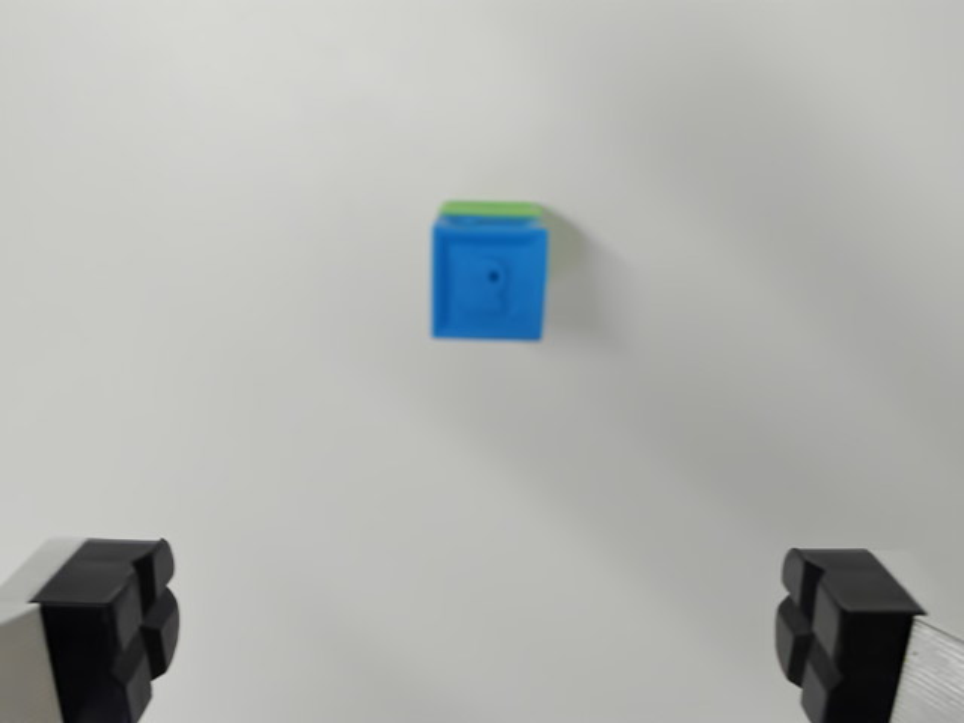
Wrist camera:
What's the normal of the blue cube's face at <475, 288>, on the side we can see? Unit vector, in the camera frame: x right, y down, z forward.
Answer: [0.04, 0.25, -0.97]
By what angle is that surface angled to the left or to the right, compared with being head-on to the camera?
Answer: Right by 2 degrees
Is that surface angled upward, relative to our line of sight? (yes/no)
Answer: No
